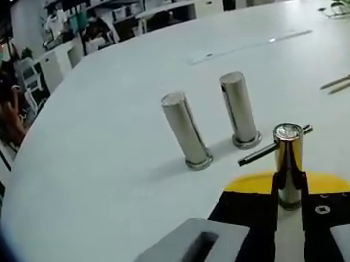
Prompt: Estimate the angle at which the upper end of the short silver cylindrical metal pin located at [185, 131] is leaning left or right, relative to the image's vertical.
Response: 22° left

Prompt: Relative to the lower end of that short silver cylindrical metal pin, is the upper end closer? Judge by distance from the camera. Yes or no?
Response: Yes

